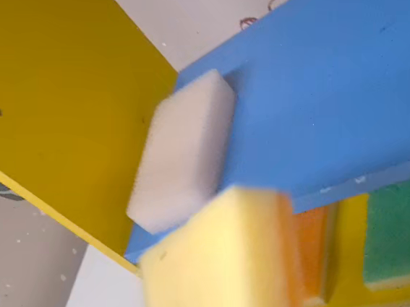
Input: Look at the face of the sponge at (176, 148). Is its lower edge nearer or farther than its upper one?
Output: nearer
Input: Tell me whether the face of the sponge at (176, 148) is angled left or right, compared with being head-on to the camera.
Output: left
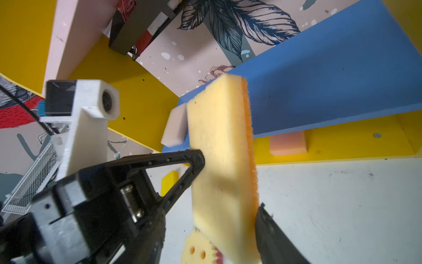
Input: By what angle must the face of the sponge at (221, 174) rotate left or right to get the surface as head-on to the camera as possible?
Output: turn it 57° right
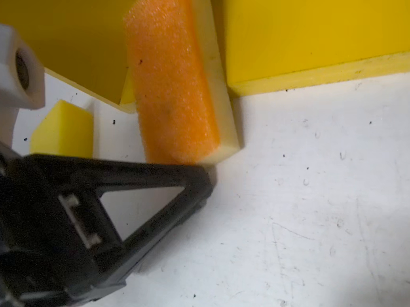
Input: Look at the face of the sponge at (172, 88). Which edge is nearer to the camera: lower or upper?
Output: lower
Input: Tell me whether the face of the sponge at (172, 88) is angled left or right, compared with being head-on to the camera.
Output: left
